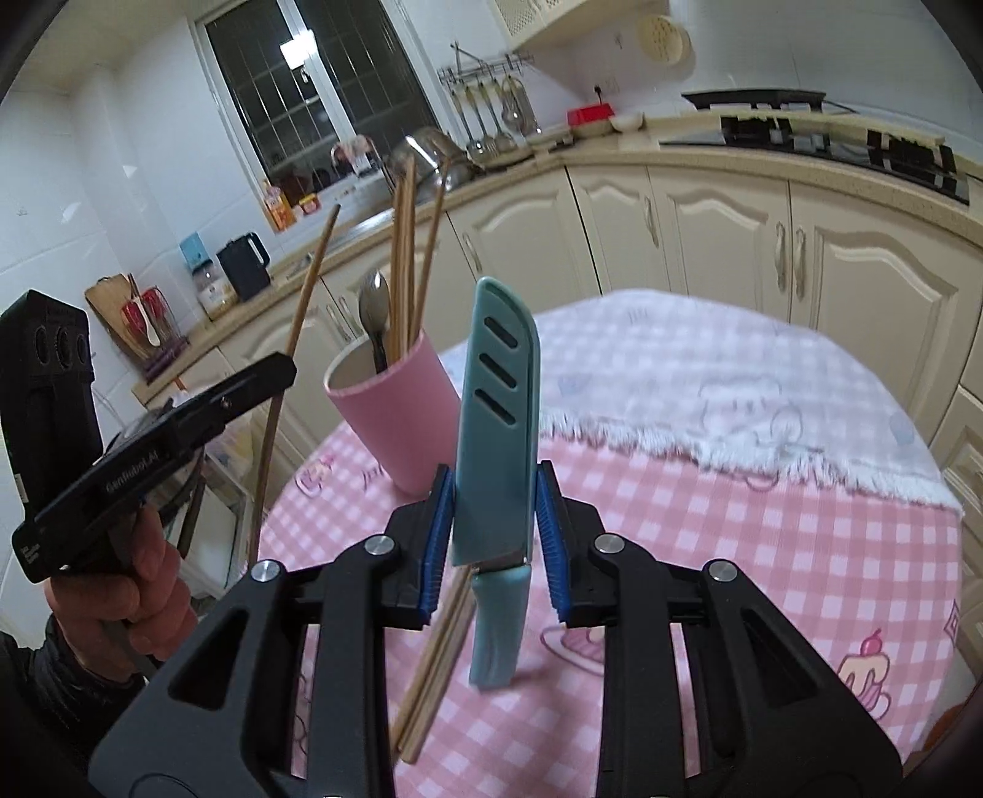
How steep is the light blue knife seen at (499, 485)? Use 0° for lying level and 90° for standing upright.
53 degrees
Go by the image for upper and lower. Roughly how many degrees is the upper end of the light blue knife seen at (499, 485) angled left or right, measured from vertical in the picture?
0 degrees
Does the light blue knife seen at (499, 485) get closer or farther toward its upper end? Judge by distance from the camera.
closer
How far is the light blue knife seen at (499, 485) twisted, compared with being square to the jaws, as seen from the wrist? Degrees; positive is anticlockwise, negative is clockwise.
0
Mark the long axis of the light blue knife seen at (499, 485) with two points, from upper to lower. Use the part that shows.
(498, 277) and (499, 689)
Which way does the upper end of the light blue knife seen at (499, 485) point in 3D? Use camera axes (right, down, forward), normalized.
x=-0.01, y=-0.99, z=-0.15
